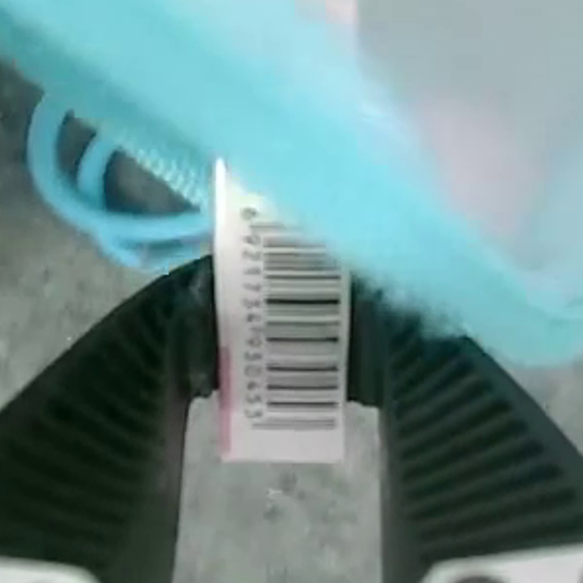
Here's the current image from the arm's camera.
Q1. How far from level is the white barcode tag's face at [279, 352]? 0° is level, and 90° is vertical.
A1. 4°.

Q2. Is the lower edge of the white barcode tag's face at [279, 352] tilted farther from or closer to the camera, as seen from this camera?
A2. Farther from the camera.

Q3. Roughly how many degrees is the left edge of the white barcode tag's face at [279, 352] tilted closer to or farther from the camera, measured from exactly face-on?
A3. 3° farther from the camera.

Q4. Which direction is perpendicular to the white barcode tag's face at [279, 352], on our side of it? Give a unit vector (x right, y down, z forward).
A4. (-0.03, 0.37, -0.93)

